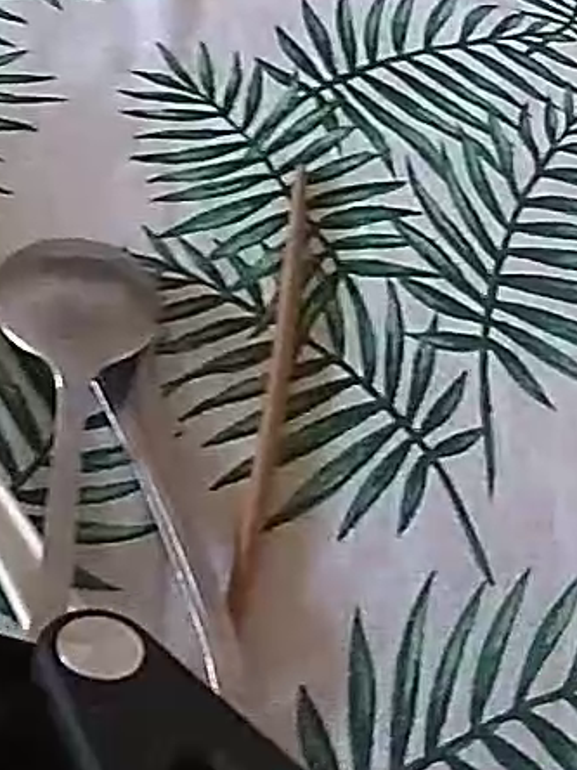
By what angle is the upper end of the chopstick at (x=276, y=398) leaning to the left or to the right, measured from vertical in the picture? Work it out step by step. Ends: upper (x=302, y=172); lower (x=228, y=621)
Result: 9° to the right
